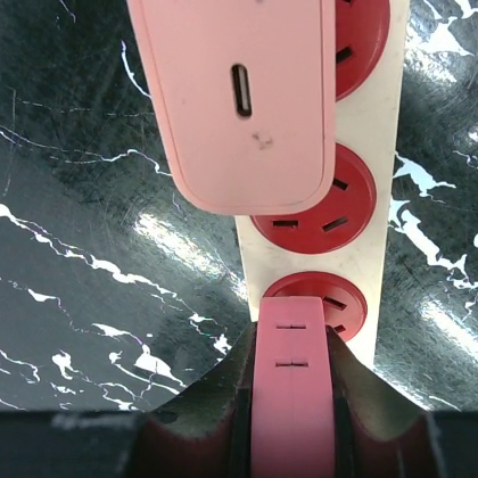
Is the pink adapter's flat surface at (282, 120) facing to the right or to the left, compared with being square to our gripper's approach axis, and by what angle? 3° to the left
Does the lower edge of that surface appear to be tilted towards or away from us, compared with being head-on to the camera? away from us
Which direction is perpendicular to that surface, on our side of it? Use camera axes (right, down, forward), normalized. (-0.15, 0.58, -0.80)
